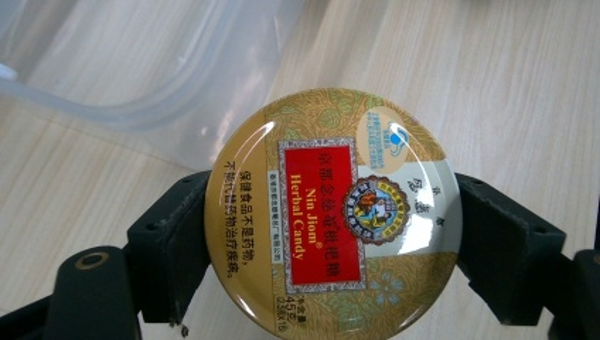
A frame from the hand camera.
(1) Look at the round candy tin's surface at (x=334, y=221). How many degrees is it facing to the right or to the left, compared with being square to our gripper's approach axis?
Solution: To the left by 1 deg.
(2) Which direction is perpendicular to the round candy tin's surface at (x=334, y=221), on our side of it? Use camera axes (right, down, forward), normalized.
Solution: x=-0.01, y=-0.09, z=-1.00
